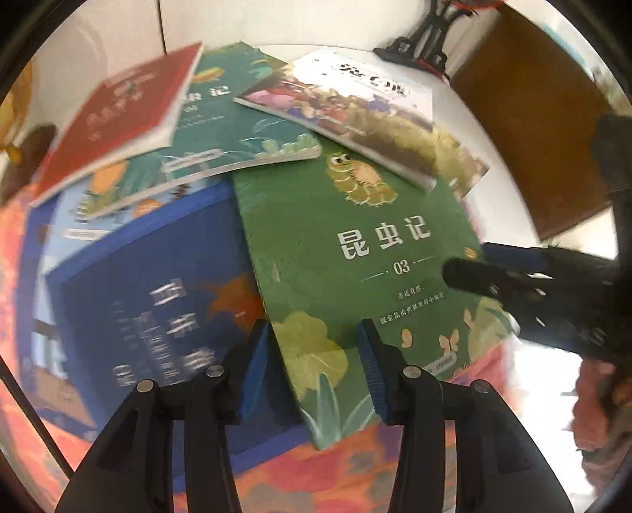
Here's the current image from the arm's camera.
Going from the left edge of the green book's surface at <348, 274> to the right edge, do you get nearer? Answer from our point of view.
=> Nope.
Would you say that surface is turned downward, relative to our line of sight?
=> Nope.
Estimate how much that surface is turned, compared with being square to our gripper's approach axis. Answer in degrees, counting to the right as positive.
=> 10
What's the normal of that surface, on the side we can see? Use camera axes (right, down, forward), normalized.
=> x=0.17, y=-0.34, z=-0.93
